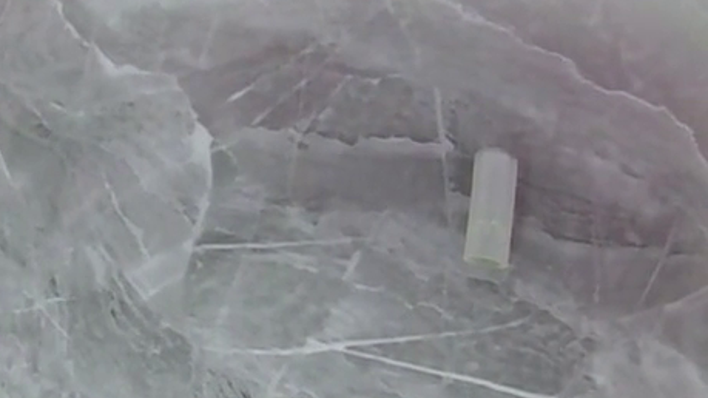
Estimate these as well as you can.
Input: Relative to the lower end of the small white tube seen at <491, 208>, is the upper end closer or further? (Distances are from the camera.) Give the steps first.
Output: Ends: upper <496, 148>; lower <484, 268>
Axis, lower to upper (right, down, forward): [0.16, -0.97, 0.20]
Result: Further.
